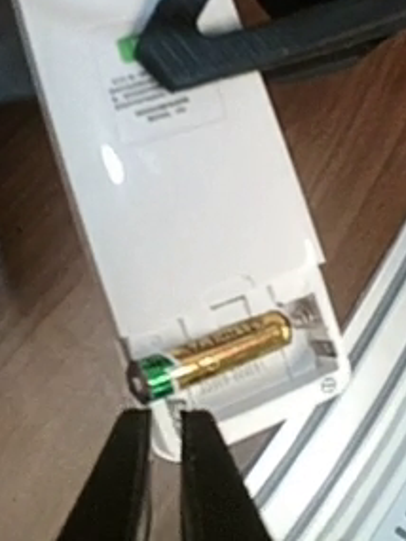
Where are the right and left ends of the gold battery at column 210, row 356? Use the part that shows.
column 289, row 320 and column 130, row 389
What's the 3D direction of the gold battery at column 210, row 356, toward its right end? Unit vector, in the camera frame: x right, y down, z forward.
(0.87, -0.33, 0.37)
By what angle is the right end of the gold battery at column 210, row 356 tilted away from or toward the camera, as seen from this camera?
20 degrees away from the camera
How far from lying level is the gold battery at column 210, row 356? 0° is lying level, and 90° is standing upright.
2 degrees
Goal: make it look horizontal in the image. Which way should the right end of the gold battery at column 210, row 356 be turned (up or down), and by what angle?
turn it 23 degrees down
